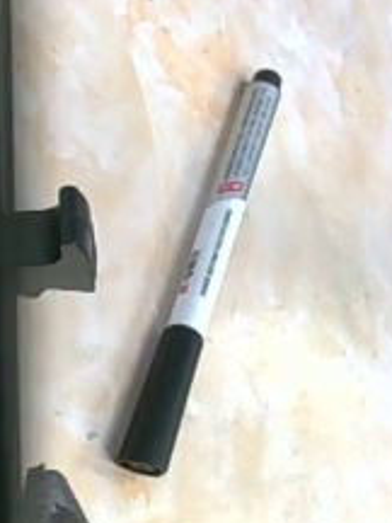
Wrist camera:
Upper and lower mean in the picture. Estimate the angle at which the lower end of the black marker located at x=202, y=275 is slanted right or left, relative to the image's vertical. left by 18 deg
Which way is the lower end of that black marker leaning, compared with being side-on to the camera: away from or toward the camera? toward the camera
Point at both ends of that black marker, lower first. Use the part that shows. x=137, y=472 and x=269, y=69
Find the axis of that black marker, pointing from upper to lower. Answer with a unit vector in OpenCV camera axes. x=-0.24, y=0.75, z=-0.61
